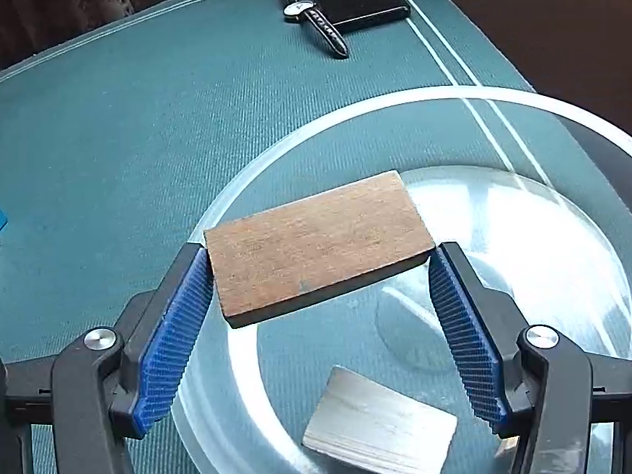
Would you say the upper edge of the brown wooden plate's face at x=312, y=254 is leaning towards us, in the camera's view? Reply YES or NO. NO
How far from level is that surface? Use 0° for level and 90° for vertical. 13 degrees
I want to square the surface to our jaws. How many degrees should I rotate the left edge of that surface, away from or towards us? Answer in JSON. {"turn": "towards", "degrees": 4}
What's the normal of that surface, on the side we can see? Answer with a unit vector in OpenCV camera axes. (-0.07, -0.47, -0.88)
